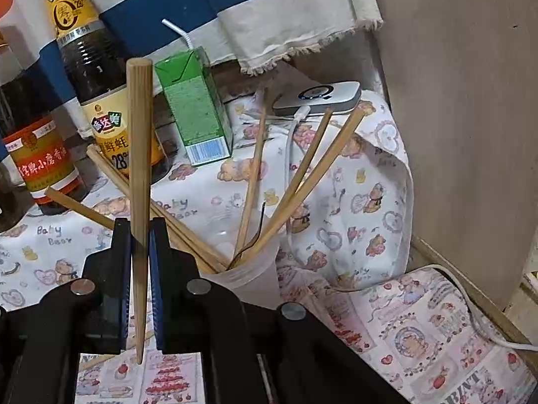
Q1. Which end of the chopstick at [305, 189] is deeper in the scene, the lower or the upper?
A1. the lower end

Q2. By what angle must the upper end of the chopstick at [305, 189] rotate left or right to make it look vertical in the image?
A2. turn it left by 38 degrees

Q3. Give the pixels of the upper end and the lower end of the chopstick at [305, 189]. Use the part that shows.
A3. [361, 109] and [241, 262]

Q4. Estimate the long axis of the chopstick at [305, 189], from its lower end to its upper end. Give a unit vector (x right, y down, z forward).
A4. x=0.47, y=-0.60, z=-0.65

